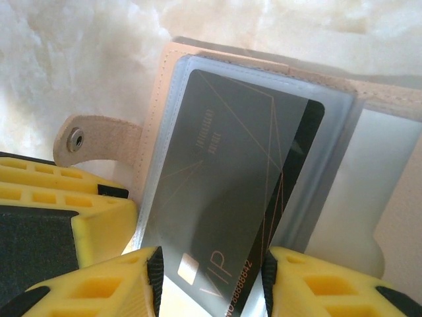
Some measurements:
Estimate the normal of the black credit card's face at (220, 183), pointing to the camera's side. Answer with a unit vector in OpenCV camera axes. [-0.56, 0.00, -0.83]
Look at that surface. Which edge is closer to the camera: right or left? Right
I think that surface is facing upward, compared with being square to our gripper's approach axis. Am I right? Yes
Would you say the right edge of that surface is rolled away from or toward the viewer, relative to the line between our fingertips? Toward
